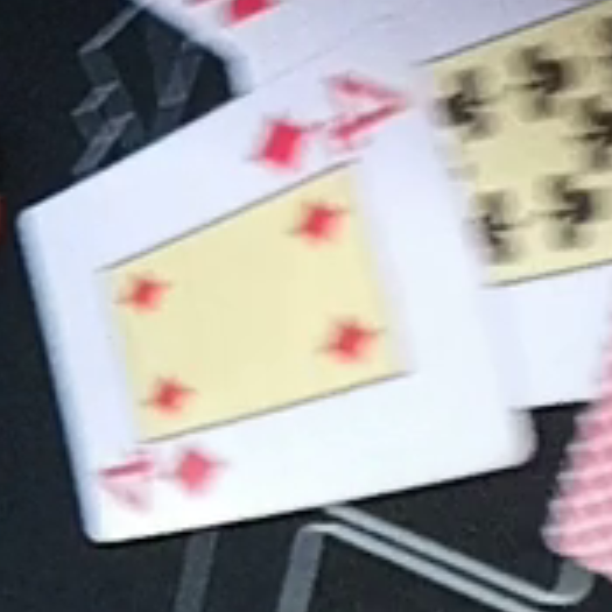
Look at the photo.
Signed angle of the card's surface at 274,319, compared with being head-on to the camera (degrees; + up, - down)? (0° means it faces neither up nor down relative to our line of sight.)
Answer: -8
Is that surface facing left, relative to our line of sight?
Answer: yes
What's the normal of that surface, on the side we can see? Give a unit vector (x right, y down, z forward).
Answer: x=-0.54, y=0.10, z=-0.83
